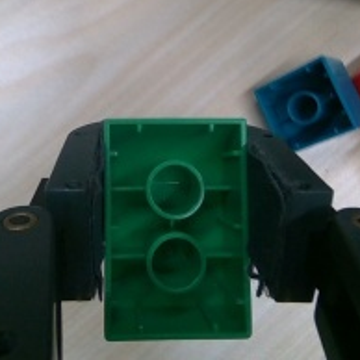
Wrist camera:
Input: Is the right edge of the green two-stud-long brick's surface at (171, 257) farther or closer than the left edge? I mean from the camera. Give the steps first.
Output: Normal (right, down, forward): [0.19, -0.09, -0.98]
Result: Farther
